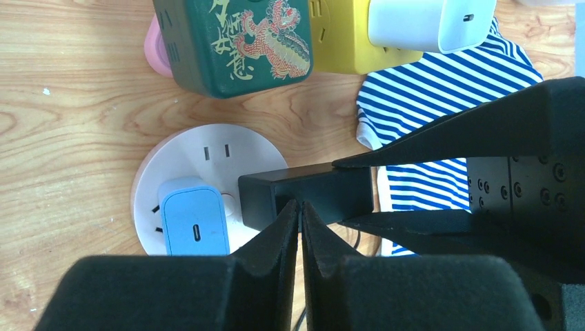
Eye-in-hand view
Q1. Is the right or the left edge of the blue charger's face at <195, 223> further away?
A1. Right

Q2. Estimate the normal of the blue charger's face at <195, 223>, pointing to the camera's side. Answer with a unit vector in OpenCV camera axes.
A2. x=0.47, y=0.06, z=-0.88

